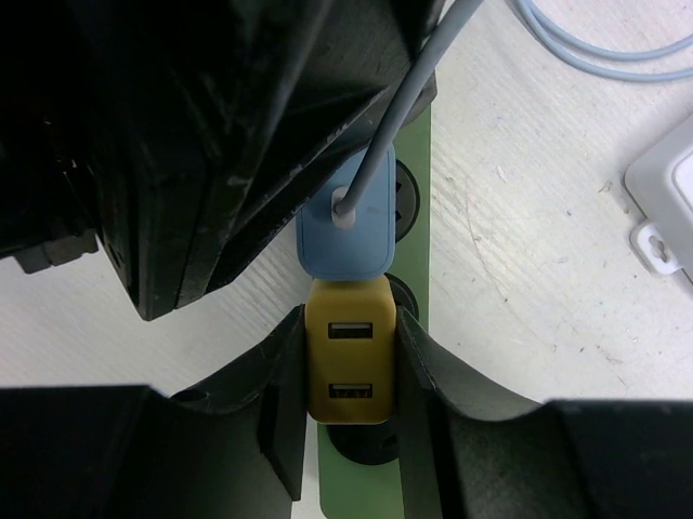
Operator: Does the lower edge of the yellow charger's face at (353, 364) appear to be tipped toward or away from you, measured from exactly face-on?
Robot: away
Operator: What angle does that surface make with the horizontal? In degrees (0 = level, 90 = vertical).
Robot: 3°
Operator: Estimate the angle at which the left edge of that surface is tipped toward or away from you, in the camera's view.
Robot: 1° toward
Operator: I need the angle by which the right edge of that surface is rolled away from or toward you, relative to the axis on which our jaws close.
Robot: 1° away
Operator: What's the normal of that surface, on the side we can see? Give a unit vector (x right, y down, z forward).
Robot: x=-0.01, y=0.10, z=-1.00
